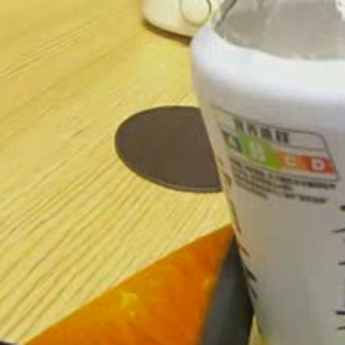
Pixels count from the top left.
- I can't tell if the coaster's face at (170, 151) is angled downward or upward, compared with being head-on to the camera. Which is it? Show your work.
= Normal (right, down, forward): [0.11, -0.76, -0.64]
Result: up
